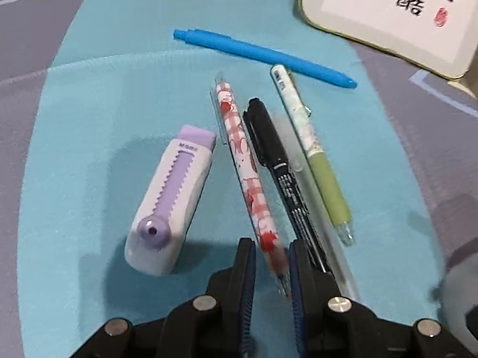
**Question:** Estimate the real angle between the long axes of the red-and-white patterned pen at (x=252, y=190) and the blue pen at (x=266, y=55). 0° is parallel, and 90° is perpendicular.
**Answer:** 61°

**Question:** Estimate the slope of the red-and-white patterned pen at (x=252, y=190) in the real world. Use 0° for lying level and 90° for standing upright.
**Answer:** 2°

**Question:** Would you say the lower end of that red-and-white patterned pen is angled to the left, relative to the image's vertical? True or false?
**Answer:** False

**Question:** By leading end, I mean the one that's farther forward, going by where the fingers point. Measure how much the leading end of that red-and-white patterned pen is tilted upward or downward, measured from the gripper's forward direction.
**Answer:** 53° upward

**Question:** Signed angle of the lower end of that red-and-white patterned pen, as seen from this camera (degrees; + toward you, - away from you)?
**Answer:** 22

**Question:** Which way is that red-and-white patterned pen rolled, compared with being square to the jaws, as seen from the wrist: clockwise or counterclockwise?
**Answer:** Counterclockwise

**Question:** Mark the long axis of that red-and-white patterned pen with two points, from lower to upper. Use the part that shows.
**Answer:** (x=288, y=297) and (x=220, y=82)

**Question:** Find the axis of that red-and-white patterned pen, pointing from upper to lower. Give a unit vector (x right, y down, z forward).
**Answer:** x=0.27, y=0.89, z=-0.37

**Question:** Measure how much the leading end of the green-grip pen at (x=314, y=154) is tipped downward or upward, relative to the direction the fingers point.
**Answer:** 51° upward

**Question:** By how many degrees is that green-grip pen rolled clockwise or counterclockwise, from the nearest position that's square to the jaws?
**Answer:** 22° counterclockwise

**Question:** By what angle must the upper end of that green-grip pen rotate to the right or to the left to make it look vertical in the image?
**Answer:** Turn it 23° to the right

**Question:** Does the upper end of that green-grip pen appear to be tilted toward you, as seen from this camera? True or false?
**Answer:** False

